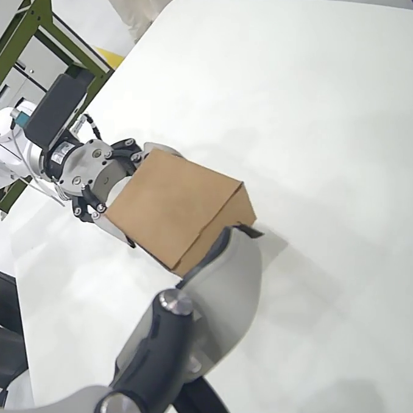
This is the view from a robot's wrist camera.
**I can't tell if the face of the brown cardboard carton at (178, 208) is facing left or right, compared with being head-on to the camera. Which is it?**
left

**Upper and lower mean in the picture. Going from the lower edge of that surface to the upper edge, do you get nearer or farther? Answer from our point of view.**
farther

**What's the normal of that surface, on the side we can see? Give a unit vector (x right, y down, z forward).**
(-0.18, -0.37, -0.91)

